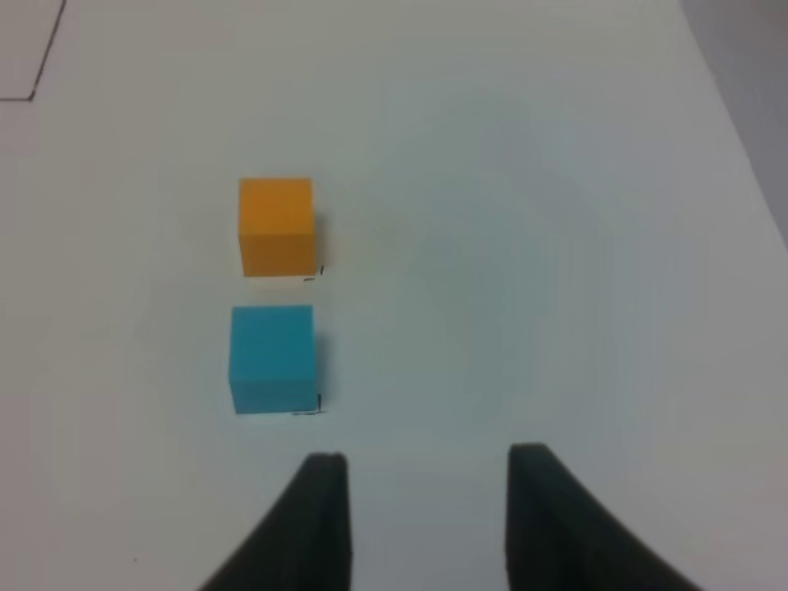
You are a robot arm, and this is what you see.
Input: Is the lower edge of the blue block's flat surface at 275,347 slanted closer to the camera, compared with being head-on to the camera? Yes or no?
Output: Yes
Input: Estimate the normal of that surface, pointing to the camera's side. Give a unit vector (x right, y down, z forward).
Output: [0.08, -0.55, -0.83]
